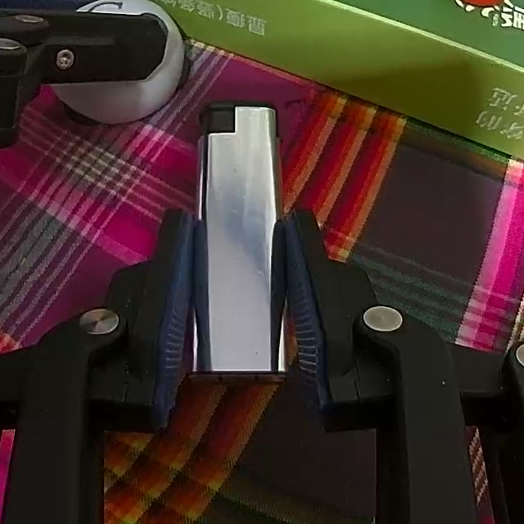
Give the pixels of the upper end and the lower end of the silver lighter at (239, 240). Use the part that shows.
(238, 101) and (238, 377)

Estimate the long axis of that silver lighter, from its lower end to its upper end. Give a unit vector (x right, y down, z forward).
(-0.02, -0.95, 0.32)

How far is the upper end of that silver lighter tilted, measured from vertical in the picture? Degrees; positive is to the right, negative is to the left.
0

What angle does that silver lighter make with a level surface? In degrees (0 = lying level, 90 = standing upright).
2 degrees

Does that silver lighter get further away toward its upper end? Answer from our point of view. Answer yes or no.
yes

